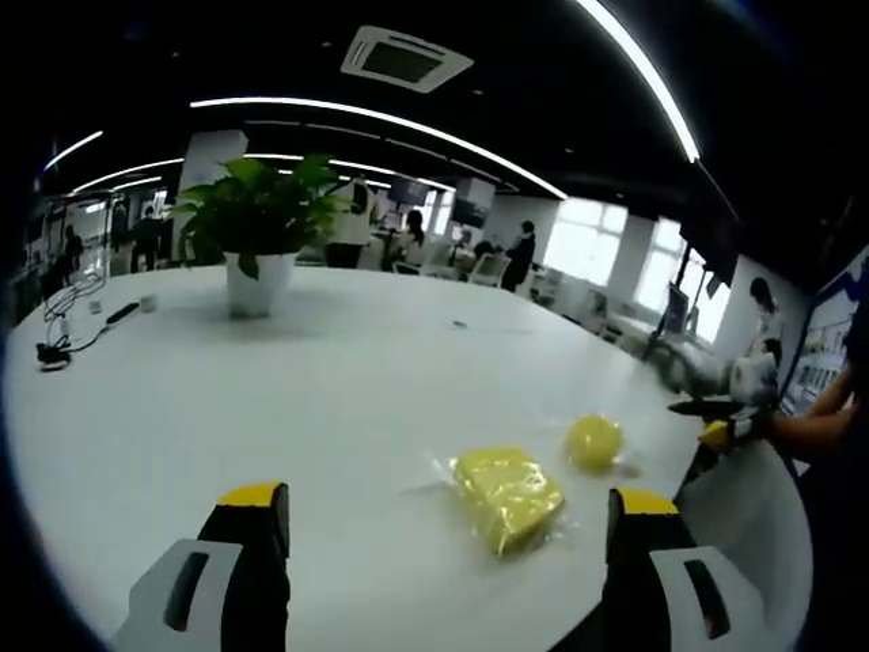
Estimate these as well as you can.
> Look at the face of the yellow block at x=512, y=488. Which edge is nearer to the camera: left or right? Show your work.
Normal (right, down, forward): x=0.24, y=-0.90, z=-0.35
Result: The left edge
